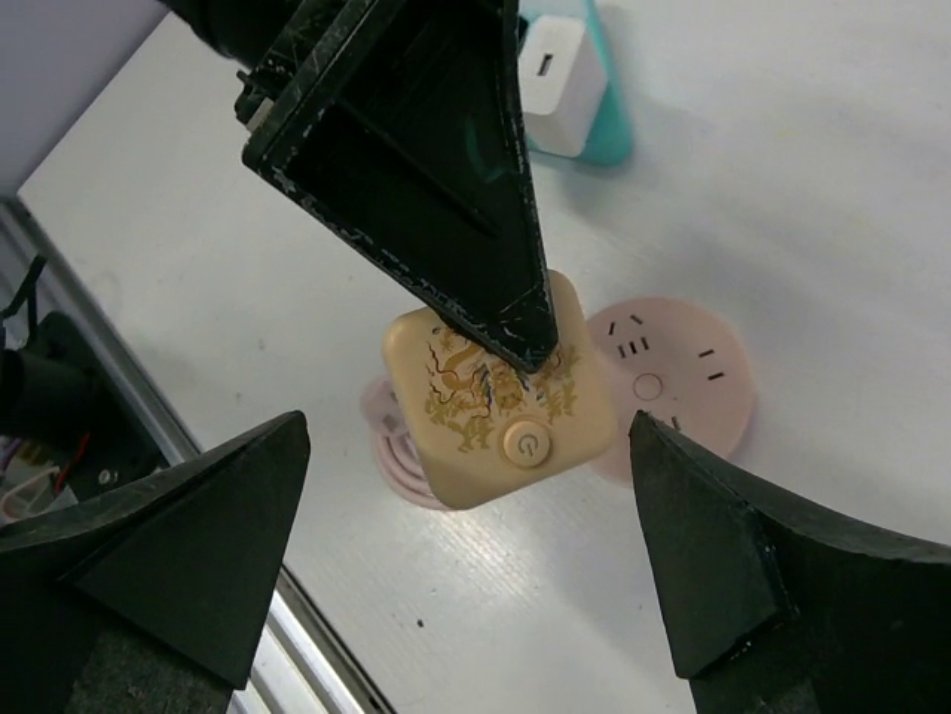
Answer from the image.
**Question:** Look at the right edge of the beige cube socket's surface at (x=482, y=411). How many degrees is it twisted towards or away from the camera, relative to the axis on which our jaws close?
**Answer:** 9° away

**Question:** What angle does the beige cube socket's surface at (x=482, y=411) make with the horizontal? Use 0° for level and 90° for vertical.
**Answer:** 33°

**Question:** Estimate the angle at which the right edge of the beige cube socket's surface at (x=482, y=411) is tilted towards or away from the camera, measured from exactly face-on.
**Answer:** 8° away

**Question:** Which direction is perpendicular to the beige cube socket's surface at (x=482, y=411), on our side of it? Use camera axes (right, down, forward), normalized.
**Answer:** x=0.12, y=0.02, z=-0.99

